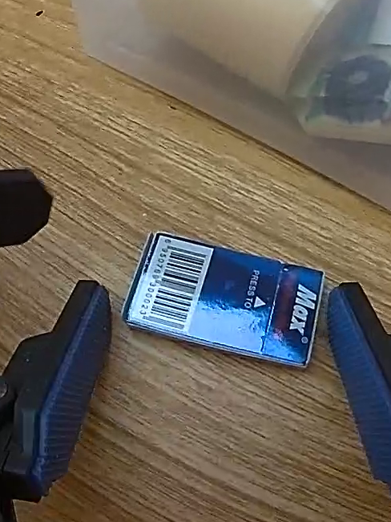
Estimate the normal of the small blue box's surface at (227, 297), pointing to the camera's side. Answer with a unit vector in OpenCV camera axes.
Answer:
x=0.00, y=-0.40, z=-0.91
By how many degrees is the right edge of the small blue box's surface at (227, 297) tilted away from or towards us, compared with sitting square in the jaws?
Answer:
2° away
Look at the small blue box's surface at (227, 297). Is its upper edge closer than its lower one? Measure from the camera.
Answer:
no
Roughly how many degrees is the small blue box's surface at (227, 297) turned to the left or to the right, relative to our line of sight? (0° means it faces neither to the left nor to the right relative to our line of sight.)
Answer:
3° right
